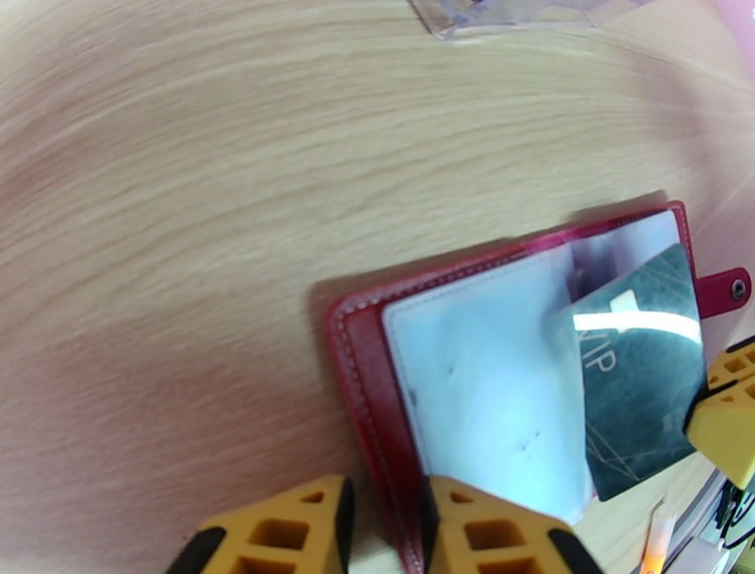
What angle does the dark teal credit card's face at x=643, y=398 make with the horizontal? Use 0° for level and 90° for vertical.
24°.

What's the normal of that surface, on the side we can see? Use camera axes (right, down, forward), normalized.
[-0.10, 0.02, -1.00]

